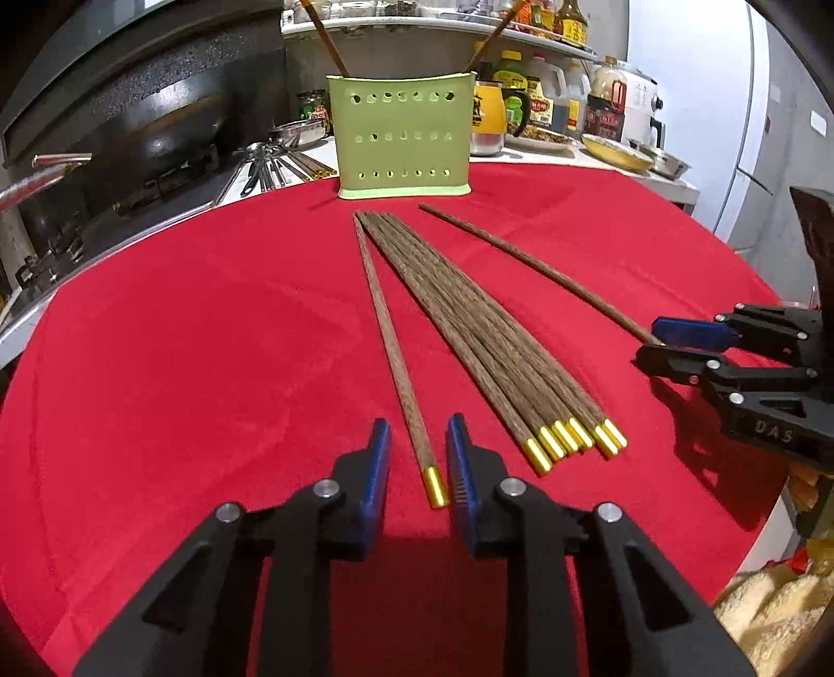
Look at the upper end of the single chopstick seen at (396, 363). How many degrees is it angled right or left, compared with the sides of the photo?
left by 16 degrees
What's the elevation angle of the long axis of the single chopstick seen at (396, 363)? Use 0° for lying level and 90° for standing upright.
0 degrees
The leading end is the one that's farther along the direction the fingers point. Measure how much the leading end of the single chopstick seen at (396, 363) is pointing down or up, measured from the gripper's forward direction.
up by 33 degrees
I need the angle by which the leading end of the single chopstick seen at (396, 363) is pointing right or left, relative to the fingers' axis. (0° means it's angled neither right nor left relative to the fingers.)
left by 17 degrees
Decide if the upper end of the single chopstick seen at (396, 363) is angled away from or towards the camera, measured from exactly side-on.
away
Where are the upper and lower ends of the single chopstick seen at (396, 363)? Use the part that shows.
(355, 216) and (441, 508)
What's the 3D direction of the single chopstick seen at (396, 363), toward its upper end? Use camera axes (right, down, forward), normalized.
x=-0.26, y=-0.70, z=0.66
